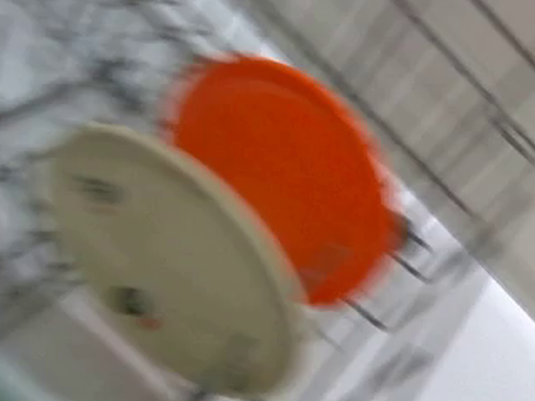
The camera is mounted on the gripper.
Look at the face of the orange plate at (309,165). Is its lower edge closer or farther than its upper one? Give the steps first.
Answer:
Normal (right, down, forward): (-0.54, 0.45, -0.71)
Result: Farther.
